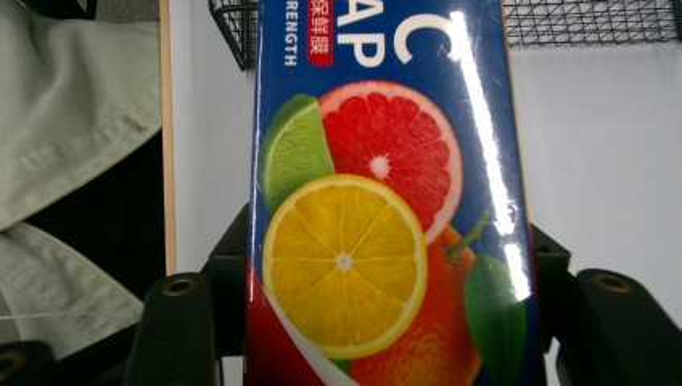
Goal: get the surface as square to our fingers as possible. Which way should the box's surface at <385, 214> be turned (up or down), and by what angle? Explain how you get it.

Normal (right, down, forward): [-0.03, -0.20, -0.98]
Fingers: [-0.01, -0.31, 0.95]
Result: turn it 29 degrees down

